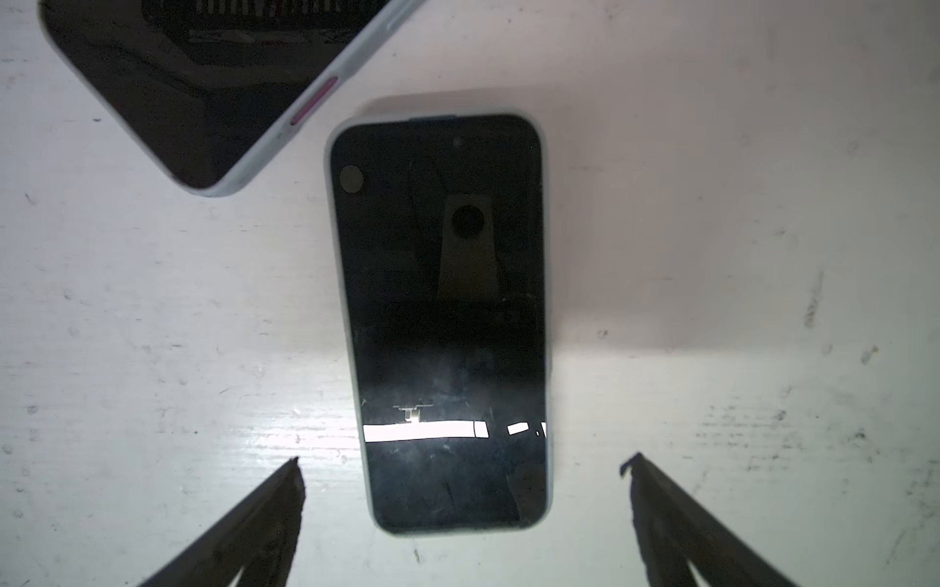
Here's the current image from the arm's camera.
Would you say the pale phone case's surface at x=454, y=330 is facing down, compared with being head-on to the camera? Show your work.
Normal (right, down, forward): (0.04, 0.20, -0.98)
Result: Yep
